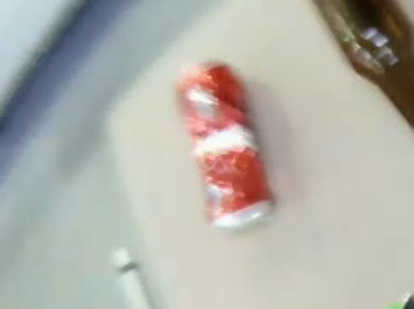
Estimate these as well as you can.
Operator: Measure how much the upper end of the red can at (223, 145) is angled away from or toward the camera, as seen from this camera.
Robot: Away by 22°
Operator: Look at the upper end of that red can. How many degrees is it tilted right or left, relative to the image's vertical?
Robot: Left by 14°
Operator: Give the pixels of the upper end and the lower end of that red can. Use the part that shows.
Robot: (204, 63) and (245, 226)
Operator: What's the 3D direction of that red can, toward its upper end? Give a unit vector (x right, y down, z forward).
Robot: (-0.24, -0.90, 0.36)
